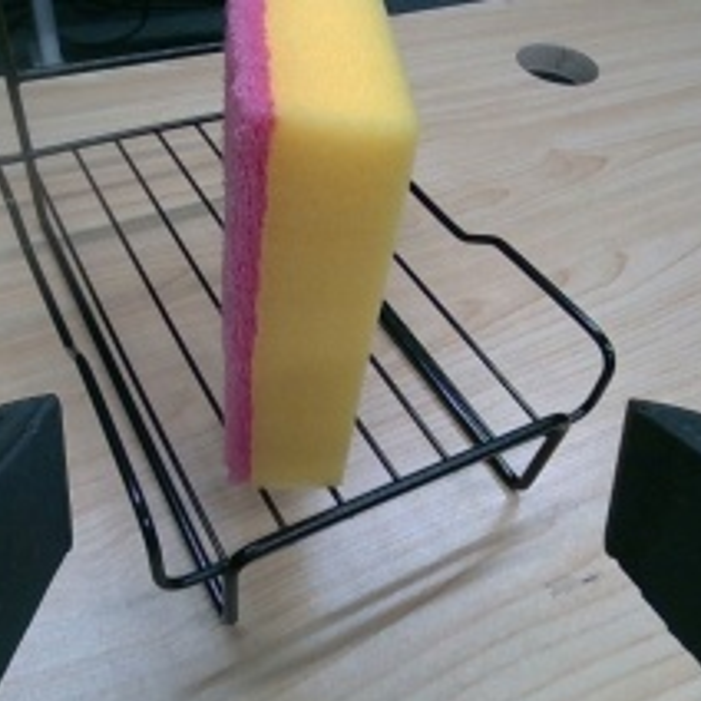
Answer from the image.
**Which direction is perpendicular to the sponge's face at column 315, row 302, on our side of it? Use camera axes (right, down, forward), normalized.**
(0.07, 0.73, -0.68)

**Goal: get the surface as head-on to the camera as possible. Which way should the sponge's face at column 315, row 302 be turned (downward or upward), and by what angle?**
Turn it 43 degrees upward

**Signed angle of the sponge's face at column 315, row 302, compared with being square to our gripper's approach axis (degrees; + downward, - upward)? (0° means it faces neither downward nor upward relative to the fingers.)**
33

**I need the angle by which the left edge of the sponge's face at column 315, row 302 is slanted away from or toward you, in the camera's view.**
3 degrees toward me

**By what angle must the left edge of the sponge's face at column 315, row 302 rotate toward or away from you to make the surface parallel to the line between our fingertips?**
0 degrees

